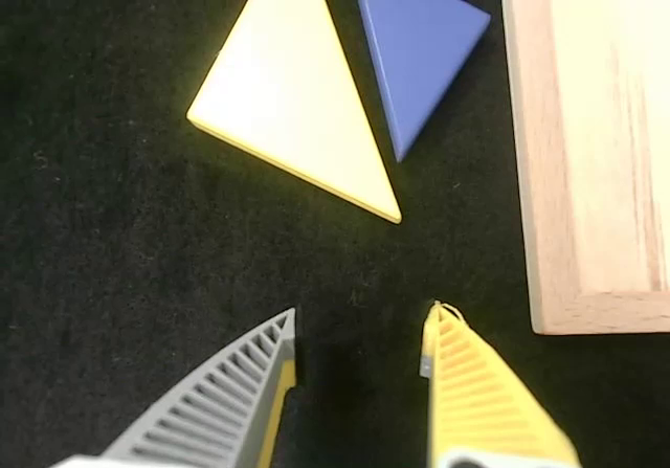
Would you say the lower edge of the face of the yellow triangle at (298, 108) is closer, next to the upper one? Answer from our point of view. Yes
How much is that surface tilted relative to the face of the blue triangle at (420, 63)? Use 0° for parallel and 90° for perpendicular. 1 deg
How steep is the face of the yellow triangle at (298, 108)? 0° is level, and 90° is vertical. 1 deg
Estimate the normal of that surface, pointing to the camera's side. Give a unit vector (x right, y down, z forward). (-0.06, -0.18, -0.98)
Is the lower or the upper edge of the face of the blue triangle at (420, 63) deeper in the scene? The upper edge
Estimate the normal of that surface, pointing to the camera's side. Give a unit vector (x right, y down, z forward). (-0.08, -0.17, -0.98)
